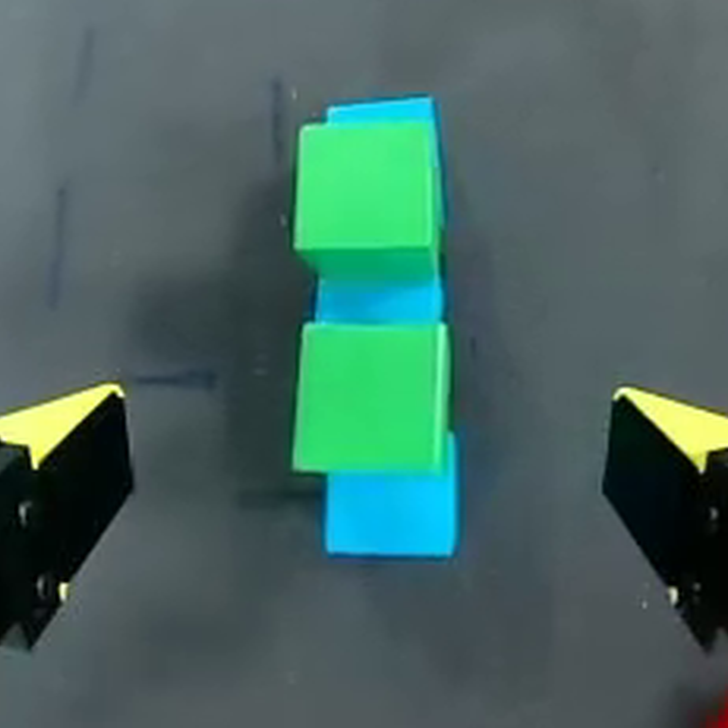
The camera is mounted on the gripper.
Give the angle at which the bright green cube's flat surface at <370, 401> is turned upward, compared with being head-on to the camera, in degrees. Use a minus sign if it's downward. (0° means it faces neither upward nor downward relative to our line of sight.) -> 4
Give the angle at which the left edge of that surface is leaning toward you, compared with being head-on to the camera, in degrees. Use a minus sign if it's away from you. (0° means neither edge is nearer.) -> -7
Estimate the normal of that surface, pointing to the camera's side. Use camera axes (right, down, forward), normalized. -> [-0.14, -0.13, -0.98]
